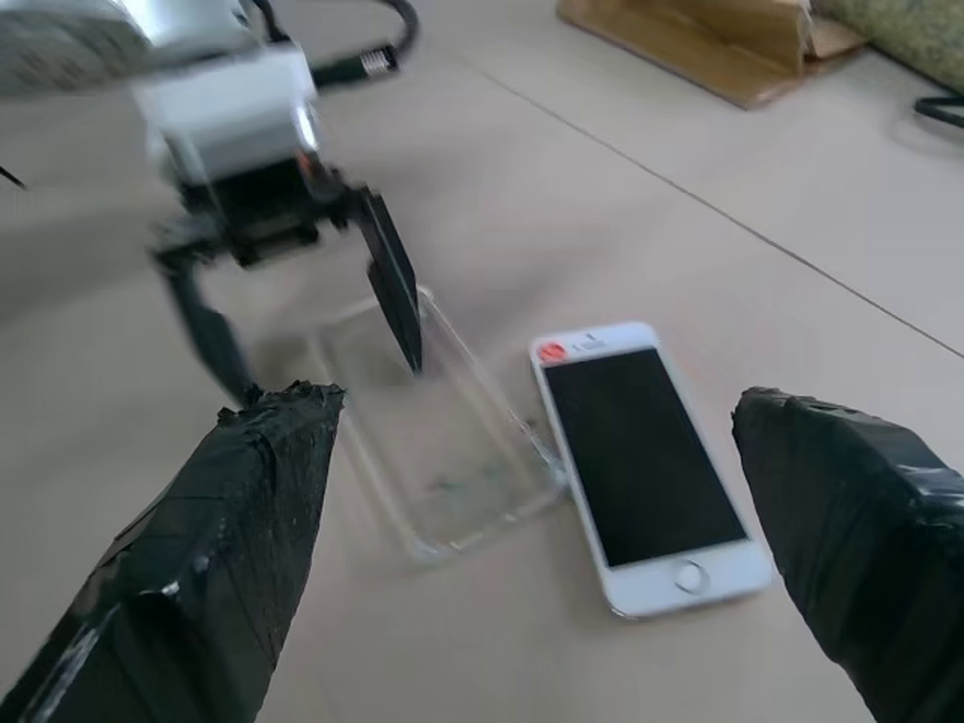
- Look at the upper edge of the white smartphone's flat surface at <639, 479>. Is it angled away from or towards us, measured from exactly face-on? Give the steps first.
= Normal (right, down, forward): x=-0.04, y=-0.63, z=-0.78
Result: away
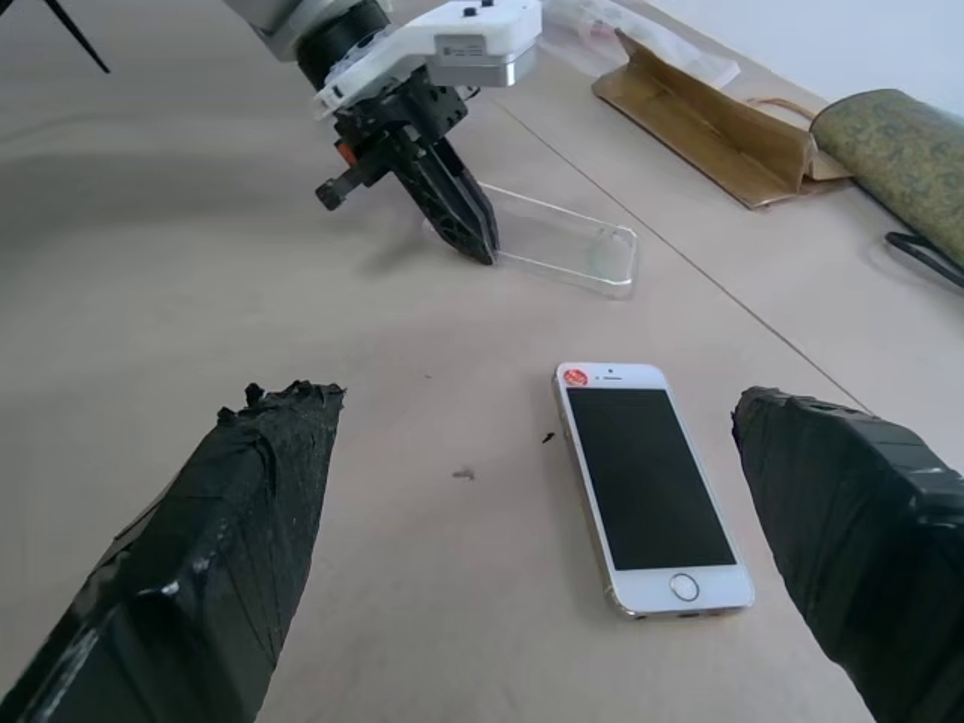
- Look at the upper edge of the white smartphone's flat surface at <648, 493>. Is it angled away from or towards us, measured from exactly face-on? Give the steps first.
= Normal (right, down, forward): x=0.16, y=-0.68, z=-0.72
Result: away
